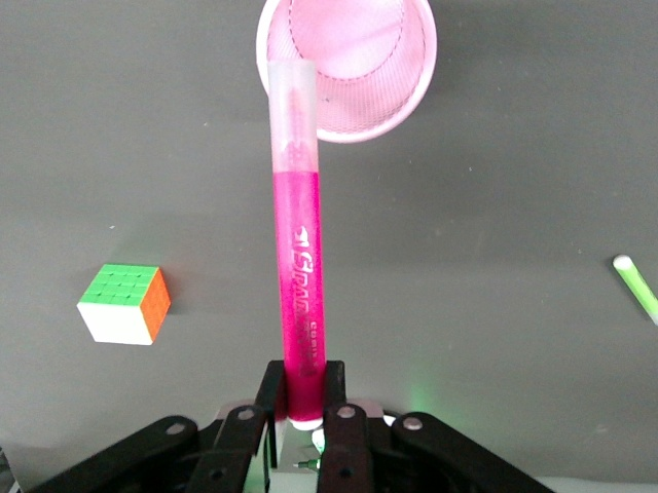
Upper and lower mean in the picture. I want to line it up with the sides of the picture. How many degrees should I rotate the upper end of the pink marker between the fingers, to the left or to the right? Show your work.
Ends: upper column 288, row 61; lower column 309, row 428
Result: turn it 3 degrees right
